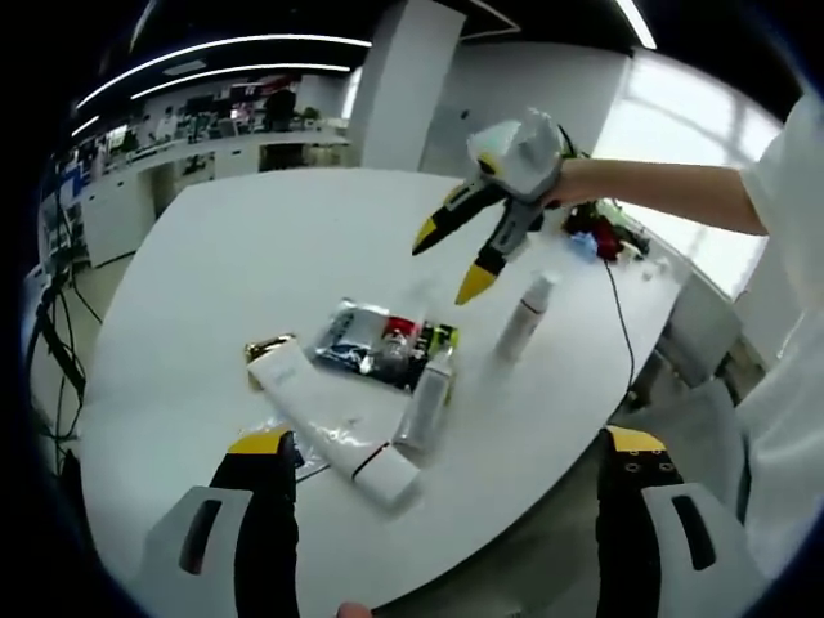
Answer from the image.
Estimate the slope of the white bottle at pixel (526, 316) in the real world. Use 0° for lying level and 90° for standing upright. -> 89 deg.
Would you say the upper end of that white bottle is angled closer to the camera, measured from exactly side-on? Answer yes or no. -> Yes.
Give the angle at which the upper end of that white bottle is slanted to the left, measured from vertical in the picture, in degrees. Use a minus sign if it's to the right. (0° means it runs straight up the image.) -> -29
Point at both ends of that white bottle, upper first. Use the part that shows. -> (549, 274) and (503, 357)
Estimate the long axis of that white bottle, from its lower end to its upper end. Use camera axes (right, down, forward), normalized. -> [0.19, -0.77, -0.61]
